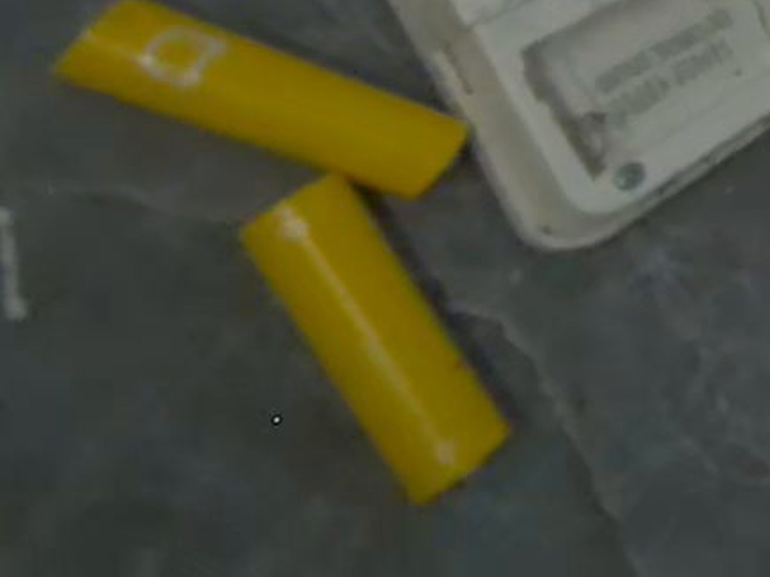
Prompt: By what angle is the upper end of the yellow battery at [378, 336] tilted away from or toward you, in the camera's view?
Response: Away from me by 1°

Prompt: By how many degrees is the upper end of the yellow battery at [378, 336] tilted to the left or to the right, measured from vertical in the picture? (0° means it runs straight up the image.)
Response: To the left by 33°

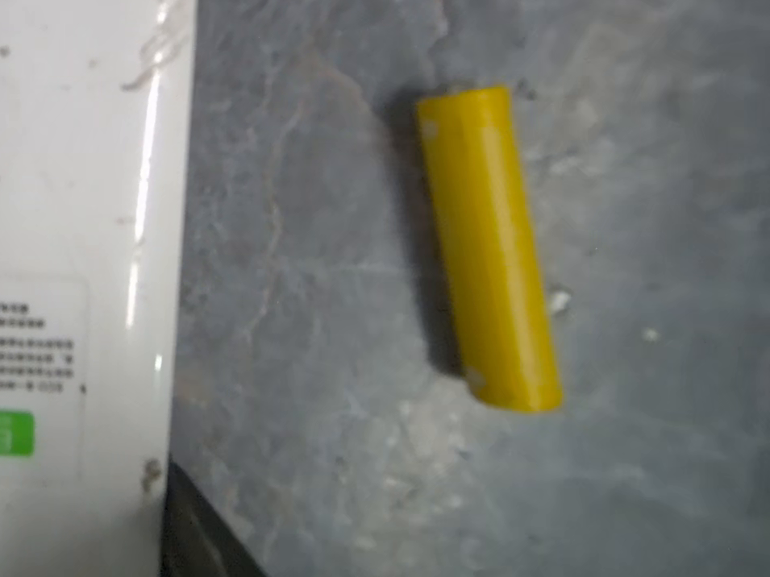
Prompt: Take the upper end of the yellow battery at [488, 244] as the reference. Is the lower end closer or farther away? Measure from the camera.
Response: Farther away

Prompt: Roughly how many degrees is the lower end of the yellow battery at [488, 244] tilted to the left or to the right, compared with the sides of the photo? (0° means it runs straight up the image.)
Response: To the right by 11°

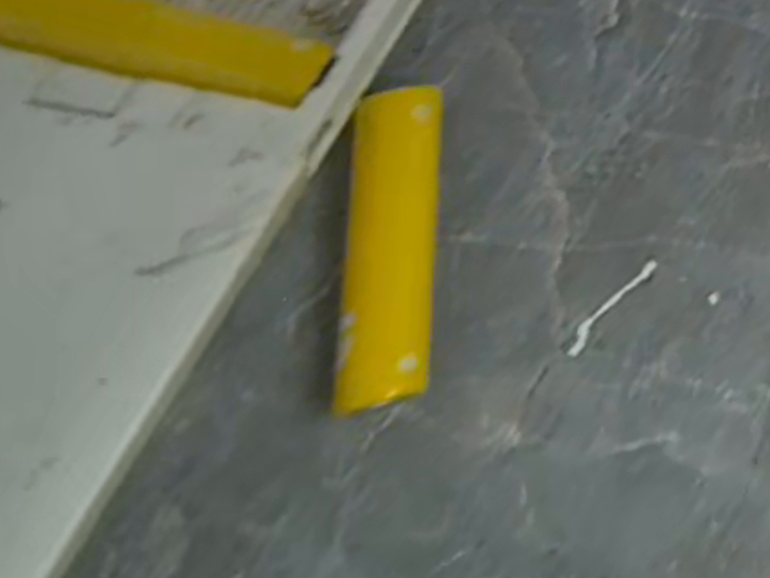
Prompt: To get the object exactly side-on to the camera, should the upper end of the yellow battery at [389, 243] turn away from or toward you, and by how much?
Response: Turn it toward me by 10°

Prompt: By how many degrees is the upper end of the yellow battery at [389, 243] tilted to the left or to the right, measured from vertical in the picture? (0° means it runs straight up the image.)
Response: To the right by 4°

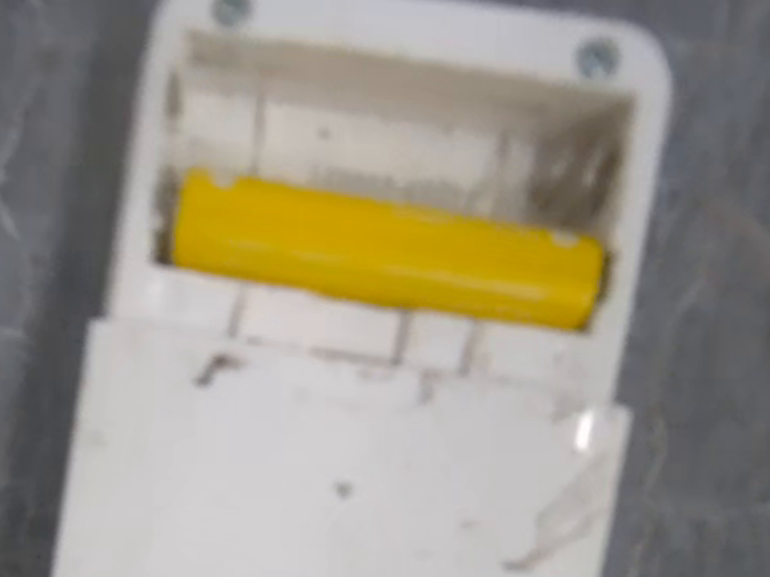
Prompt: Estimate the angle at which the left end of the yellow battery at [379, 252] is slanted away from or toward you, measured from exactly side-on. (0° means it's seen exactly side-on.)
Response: Toward me by 2°

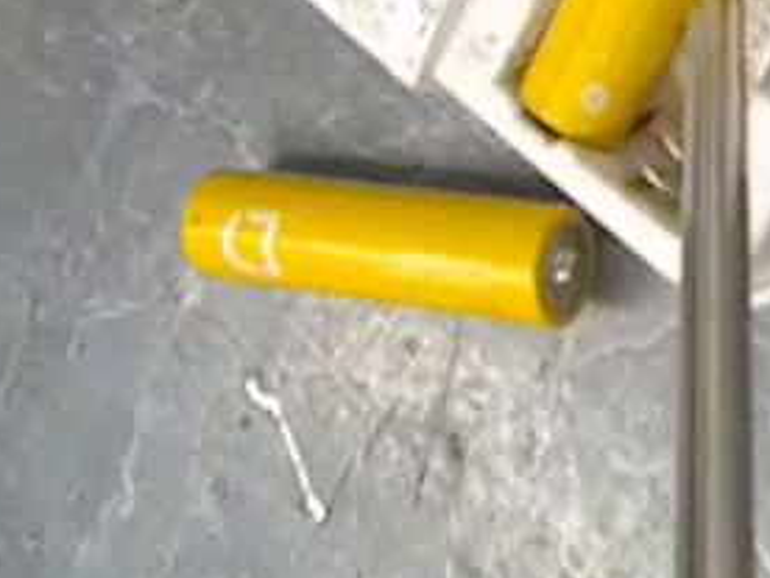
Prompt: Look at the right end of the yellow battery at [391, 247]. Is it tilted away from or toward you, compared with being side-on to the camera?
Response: Toward me

